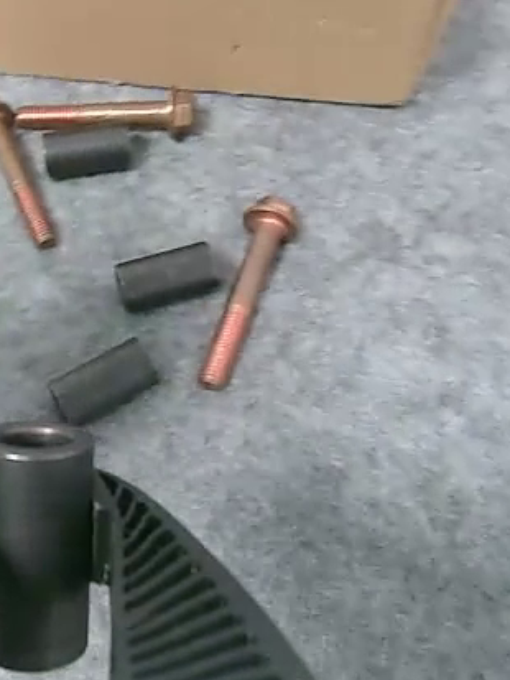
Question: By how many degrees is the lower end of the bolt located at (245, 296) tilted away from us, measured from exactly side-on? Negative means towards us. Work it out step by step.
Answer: Ends: lower (210, 389); upper (282, 199)
Axis, upper to lower (right, down, forward): [-0.30, 0.86, -0.42]
Result: -28

